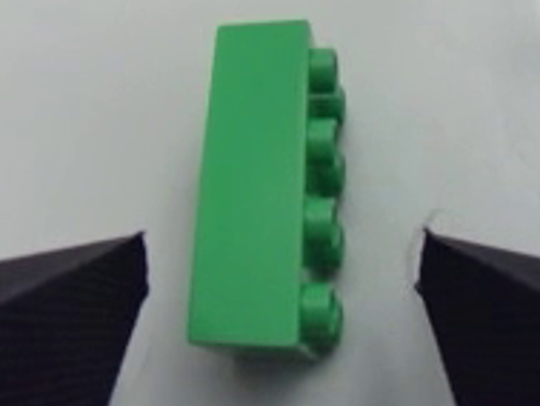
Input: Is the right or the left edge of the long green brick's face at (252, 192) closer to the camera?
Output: the right edge
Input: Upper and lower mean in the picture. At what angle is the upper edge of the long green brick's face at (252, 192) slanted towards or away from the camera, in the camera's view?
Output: 20 degrees away from the camera
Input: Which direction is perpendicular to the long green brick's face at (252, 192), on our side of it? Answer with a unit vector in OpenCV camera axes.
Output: x=-0.22, y=-0.32, z=-0.92
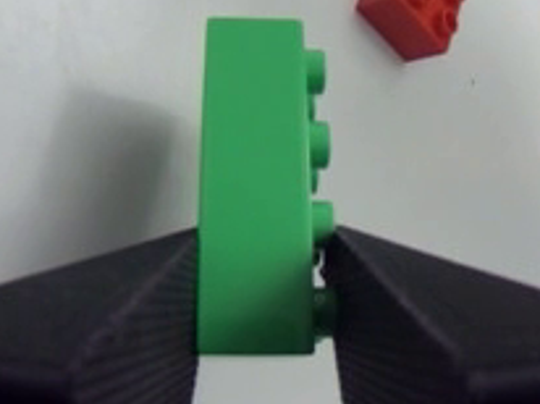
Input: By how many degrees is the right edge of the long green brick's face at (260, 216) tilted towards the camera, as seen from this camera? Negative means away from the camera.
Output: -2
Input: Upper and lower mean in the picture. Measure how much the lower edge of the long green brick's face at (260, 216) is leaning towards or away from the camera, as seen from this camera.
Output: 6 degrees towards the camera
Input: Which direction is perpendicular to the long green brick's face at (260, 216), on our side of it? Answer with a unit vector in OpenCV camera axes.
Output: x=0.05, y=-0.13, z=-0.99
